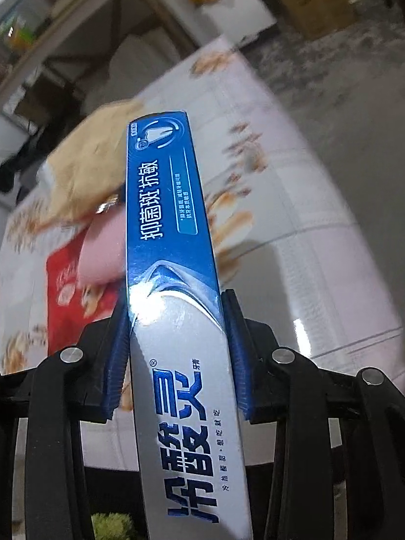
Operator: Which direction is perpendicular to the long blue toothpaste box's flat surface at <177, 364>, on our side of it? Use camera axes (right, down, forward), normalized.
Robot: (-0.10, -0.43, -0.90)
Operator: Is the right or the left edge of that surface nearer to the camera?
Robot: the right edge
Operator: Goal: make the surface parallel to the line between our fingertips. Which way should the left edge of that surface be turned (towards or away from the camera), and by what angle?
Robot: turn it 9 deg towards the camera
